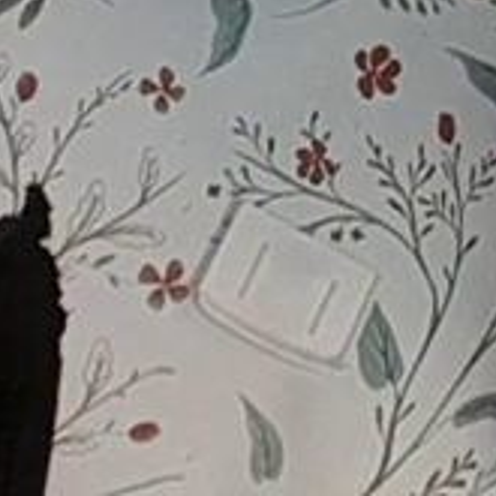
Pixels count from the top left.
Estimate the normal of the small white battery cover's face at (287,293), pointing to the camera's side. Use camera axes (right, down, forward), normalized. (0.34, 0.00, -0.94)
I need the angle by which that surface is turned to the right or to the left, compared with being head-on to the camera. 22 deg right
